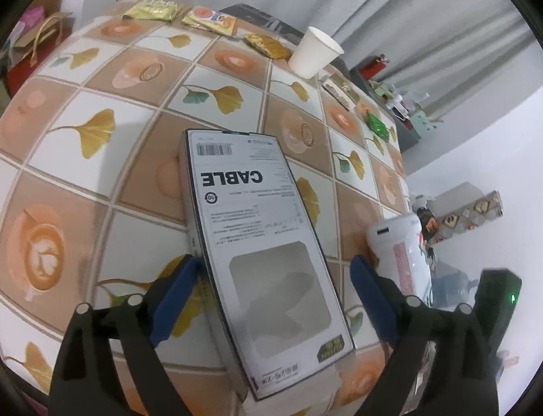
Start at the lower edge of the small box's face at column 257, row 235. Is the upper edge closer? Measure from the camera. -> No
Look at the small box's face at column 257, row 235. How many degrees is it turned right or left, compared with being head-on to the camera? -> 25° right
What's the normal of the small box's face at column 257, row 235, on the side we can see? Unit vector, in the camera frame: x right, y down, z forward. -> [0.46, -0.38, -0.80]
